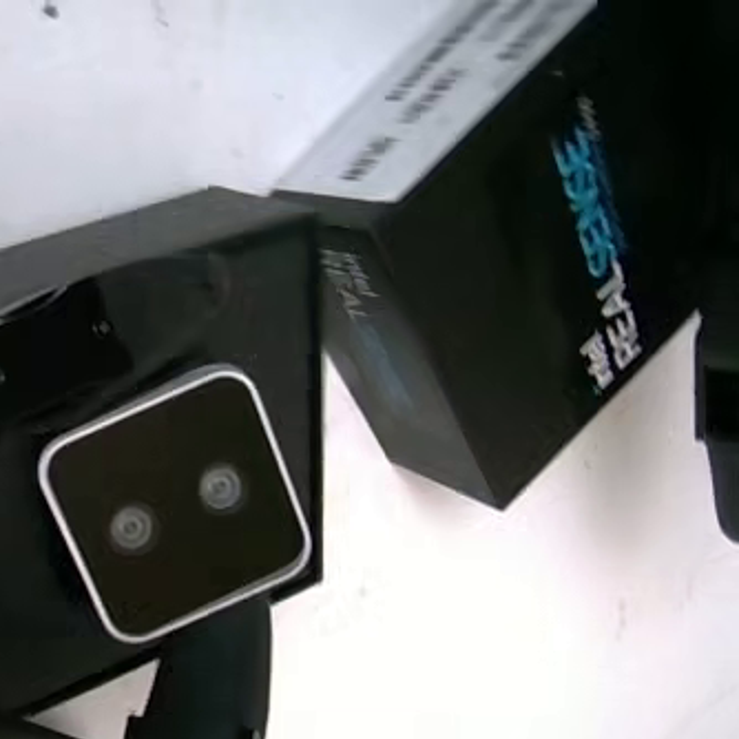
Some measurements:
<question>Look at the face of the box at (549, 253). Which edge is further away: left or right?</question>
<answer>right</answer>
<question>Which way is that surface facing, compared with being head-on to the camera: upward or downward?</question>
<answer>down</answer>
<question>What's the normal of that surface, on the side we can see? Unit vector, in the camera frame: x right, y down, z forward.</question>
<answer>[0.66, 0.28, -0.70]</answer>
